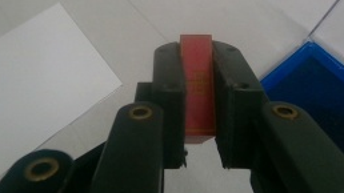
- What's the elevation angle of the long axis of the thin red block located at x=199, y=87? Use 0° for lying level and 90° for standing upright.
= 4 deg
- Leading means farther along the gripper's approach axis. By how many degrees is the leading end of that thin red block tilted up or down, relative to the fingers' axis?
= 45 deg up
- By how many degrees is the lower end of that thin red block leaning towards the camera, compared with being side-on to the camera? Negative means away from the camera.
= 20
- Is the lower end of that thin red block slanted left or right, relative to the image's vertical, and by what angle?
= 3 deg right
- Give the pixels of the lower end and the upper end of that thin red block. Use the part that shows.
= x=202, y=142 and x=196, y=34
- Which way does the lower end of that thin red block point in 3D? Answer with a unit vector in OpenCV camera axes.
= x=0.01, y=0.95, z=-0.31
